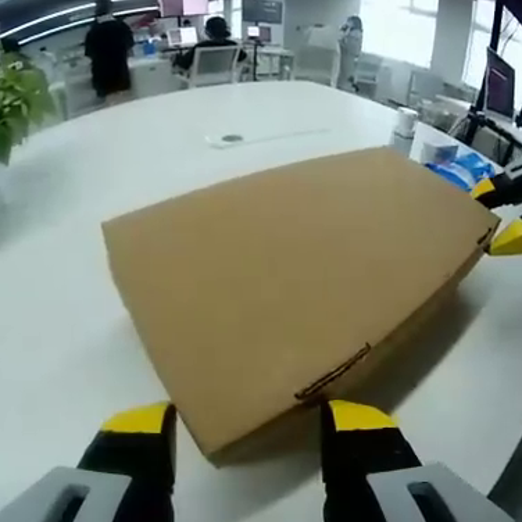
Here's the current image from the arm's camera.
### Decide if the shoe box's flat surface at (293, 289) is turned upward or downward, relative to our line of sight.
Up

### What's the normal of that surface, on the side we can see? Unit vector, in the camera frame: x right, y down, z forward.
x=0.03, y=-0.72, z=-0.69

